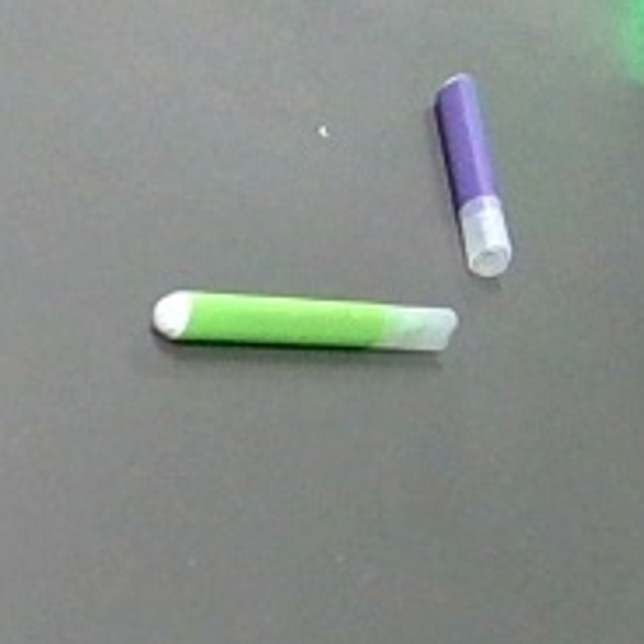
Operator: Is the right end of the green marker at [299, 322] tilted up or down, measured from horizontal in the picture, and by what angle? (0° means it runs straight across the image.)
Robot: 3° down
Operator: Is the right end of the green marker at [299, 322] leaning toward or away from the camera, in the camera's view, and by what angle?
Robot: 44° away from the camera
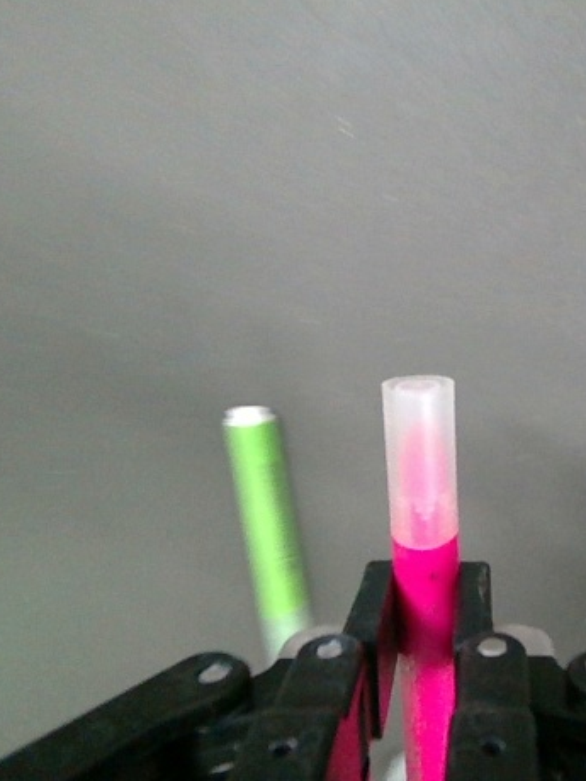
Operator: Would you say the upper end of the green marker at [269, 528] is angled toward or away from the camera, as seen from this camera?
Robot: Toward the camera
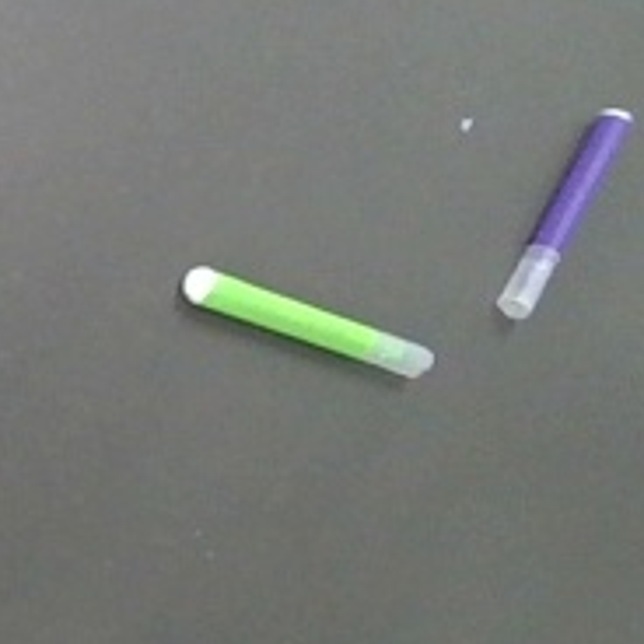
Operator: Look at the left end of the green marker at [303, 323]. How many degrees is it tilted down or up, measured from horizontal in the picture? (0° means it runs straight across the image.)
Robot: 19° up
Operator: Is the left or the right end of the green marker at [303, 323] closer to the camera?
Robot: The left end
